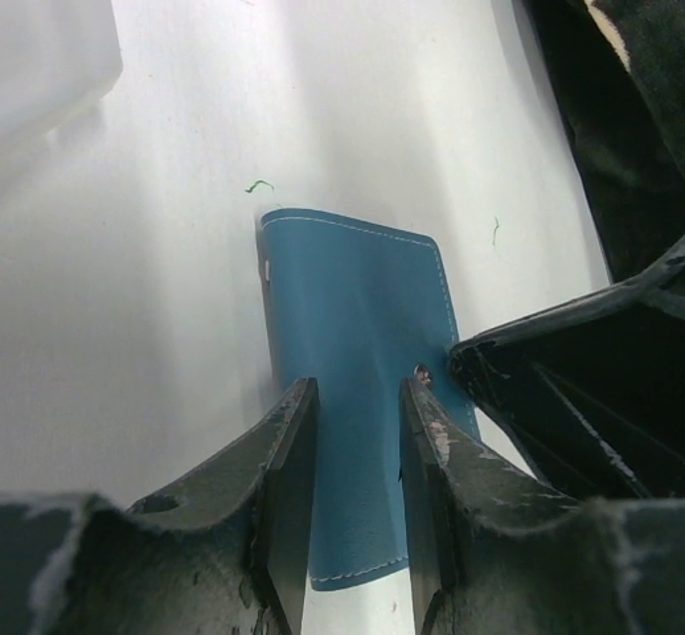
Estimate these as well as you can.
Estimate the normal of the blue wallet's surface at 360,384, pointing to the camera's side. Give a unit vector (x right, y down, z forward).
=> [0.60, -0.20, -0.77]
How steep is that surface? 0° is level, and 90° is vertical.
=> 5°
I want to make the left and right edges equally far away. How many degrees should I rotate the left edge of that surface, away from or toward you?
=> Turn it 39° away from me
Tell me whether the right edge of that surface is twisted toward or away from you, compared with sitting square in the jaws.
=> Away
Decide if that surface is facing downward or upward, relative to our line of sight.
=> Up
